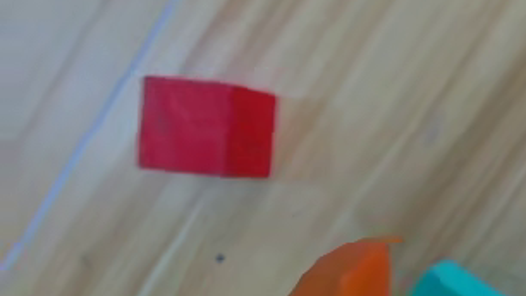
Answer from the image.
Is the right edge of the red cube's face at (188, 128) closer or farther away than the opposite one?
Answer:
closer
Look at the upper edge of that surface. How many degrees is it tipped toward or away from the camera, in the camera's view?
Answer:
3 degrees away
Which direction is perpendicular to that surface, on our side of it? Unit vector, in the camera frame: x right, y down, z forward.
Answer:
(-0.49, -0.02, -0.87)
